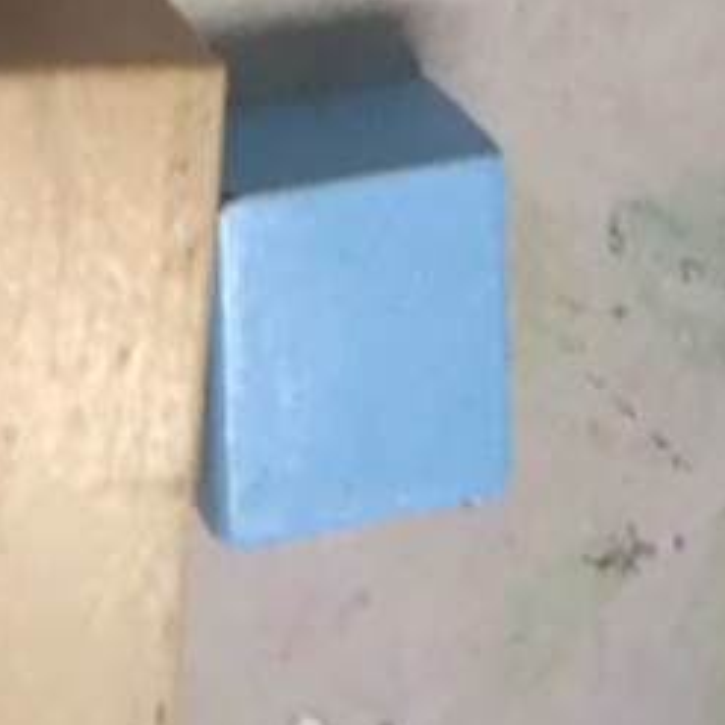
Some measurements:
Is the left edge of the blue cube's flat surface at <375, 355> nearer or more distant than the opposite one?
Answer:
nearer
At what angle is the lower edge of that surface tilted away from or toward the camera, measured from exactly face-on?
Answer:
away by 32 degrees
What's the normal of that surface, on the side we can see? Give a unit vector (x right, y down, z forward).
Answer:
[0.43, 0.48, -0.76]
